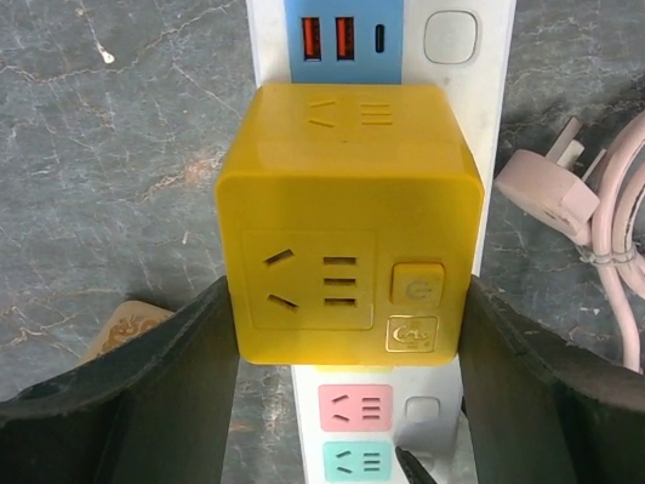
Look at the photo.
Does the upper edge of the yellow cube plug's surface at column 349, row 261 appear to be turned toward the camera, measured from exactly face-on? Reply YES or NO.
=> YES
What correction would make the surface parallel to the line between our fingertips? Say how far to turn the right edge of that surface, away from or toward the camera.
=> 0°
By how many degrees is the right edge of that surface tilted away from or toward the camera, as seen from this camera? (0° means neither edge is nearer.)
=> toward the camera by 1°
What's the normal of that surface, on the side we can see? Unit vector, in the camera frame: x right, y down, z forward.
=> (-0.05, 0.54, -0.84)
